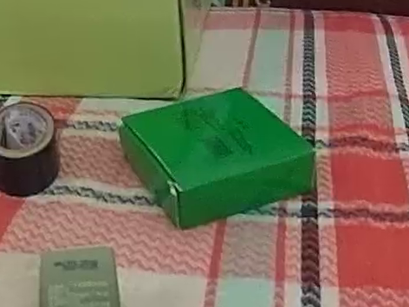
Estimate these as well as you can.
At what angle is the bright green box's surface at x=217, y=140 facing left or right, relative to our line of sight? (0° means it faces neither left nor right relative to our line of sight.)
4° right
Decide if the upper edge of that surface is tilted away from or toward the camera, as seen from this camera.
Away
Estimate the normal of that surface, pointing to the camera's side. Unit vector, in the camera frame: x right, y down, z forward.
x=0.03, y=-0.83, z=-0.55
